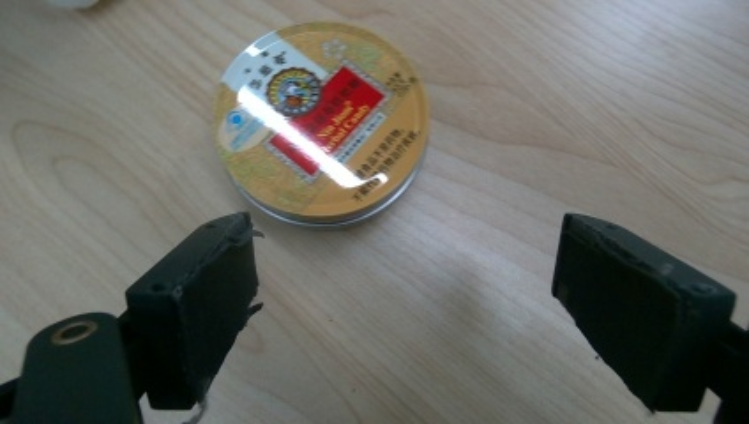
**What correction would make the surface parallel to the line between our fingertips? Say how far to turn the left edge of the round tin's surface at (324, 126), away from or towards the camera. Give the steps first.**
Normal (right, down, forward): (0.03, -0.25, -0.97)
Line between the fingertips: (1.00, 0.01, 0.01)
Result: Turn it 1 deg away from the camera

